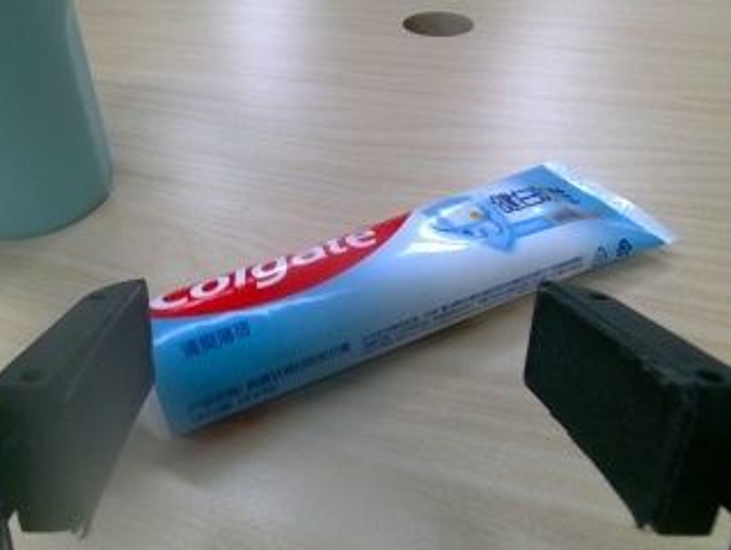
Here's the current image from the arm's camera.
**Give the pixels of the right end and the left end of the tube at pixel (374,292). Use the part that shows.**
(650,184) and (132,385)

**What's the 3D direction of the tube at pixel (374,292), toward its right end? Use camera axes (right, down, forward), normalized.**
[0.82, -0.31, 0.48]

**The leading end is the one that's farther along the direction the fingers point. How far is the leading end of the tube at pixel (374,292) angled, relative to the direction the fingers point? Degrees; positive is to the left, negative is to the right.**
-64

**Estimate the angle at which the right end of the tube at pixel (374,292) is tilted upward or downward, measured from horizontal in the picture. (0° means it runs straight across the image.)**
21 deg up

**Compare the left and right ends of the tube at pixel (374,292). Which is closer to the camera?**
left

